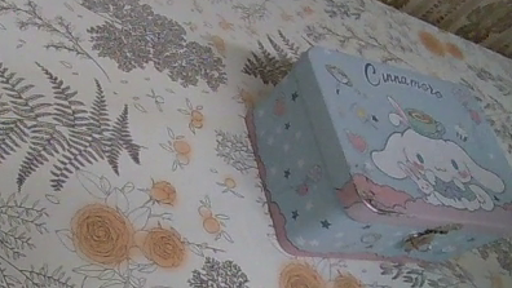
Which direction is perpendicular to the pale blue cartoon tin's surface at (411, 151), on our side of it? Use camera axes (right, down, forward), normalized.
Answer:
(0.58, -0.53, -0.62)
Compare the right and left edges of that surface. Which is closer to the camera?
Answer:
The left edge.
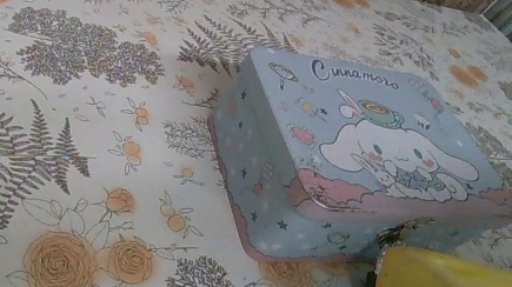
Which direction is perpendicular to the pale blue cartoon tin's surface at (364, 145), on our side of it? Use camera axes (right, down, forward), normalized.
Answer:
(0.48, -0.58, -0.65)
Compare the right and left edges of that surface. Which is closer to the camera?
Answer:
The left edge.
